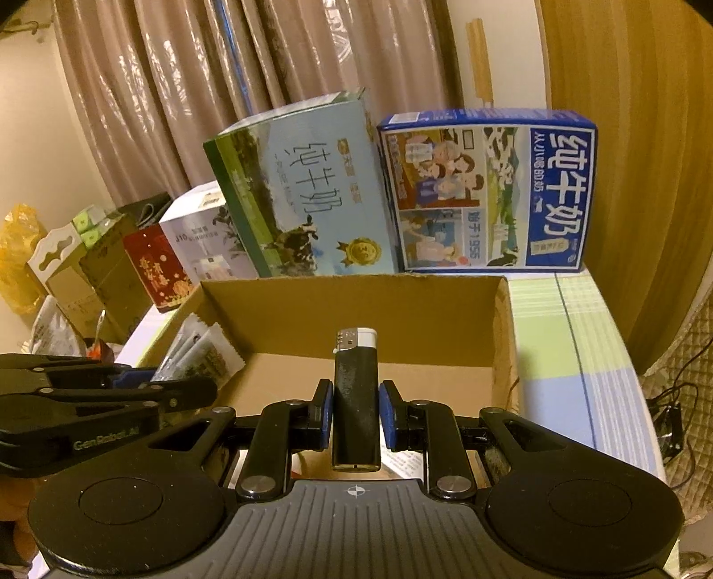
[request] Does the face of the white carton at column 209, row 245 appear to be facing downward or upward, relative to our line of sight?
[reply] downward
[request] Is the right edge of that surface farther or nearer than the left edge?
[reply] nearer
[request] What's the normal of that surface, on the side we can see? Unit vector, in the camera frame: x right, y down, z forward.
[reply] x=-0.12, y=0.64, z=-0.76
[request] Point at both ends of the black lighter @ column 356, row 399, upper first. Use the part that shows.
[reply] column 356, row 327 and column 356, row 471
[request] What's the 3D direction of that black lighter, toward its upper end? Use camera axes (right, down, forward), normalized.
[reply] x=0.00, y=-0.66, z=0.75
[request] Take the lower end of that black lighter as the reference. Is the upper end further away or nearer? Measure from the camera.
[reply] further away
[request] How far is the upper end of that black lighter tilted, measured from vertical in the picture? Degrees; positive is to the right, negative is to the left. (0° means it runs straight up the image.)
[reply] 0
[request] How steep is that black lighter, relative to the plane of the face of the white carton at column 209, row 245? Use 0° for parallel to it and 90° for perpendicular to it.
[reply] 83 degrees
